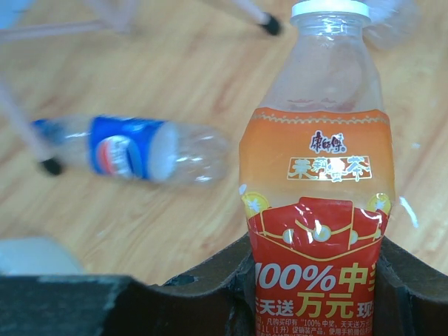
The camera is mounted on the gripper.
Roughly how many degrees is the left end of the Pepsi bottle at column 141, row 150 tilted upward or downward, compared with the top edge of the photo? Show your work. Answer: Ends: left column 31, row 135; right column 227, row 161
Result: Up by 7°.
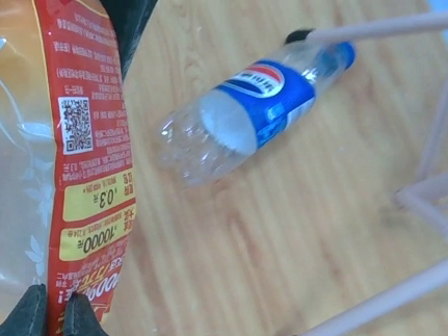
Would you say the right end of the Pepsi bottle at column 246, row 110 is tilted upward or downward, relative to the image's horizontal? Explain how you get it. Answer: Ends: right column 346, row 37; left column 164, row 170
Result: Up.
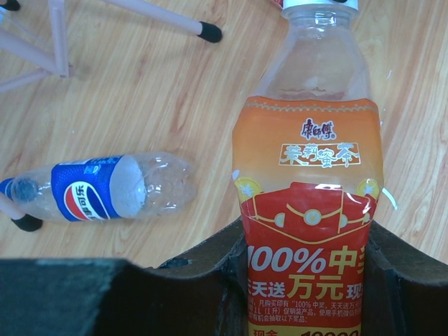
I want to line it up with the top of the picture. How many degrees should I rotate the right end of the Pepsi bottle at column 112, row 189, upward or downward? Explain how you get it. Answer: Ends: right column 195, row 182; left column 0, row 199
Result: Turn it down by 5°.
